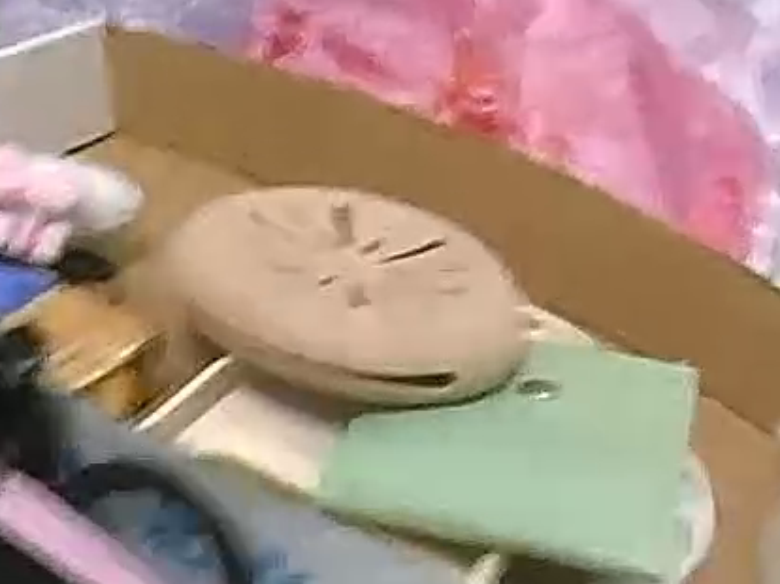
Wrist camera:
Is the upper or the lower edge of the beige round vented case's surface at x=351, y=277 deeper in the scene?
The upper edge
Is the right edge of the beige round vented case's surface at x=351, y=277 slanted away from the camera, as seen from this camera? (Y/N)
Y
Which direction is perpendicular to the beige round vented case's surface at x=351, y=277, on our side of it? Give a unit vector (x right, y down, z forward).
x=0.12, y=-0.86, z=-0.49
